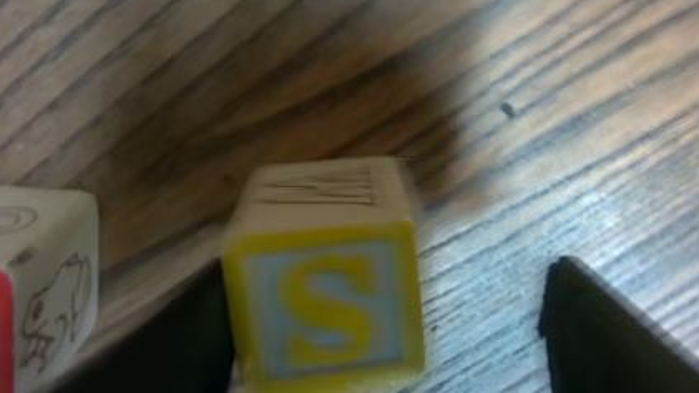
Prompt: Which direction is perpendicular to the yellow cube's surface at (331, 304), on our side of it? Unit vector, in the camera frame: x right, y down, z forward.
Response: x=-0.01, y=0.31, z=-0.95

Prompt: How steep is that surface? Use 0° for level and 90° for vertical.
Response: 4 degrees

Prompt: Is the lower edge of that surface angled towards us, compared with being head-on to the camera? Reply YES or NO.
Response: NO

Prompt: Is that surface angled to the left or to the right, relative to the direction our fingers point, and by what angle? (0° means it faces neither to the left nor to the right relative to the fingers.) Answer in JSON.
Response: {"direction": "right", "degrees": 3}

